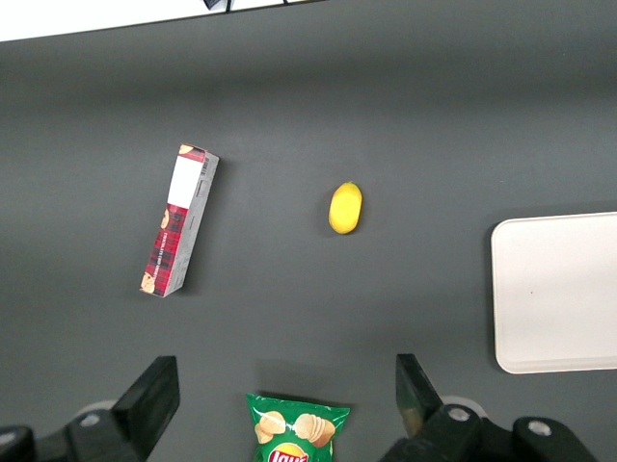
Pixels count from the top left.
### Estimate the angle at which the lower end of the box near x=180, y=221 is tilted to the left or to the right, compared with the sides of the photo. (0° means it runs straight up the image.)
to the left by 17 deg

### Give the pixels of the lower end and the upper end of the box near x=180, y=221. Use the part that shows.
x=157, y=296 and x=201, y=149

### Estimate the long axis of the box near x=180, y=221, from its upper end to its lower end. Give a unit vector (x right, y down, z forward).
(-0.31, 0.95, 0.05)

